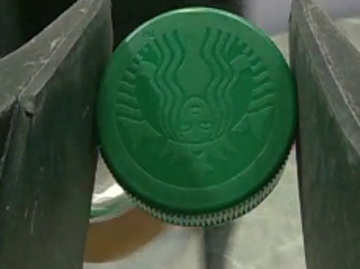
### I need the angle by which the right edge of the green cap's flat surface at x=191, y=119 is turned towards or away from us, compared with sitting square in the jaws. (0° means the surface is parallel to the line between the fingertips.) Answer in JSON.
{"direction": "towards", "degrees": 2}

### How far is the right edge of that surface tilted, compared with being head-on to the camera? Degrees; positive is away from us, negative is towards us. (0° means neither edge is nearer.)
-5

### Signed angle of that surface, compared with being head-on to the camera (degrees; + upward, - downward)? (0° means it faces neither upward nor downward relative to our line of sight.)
11

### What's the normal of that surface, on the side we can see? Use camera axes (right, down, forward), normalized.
[-0.10, -0.17, -0.98]

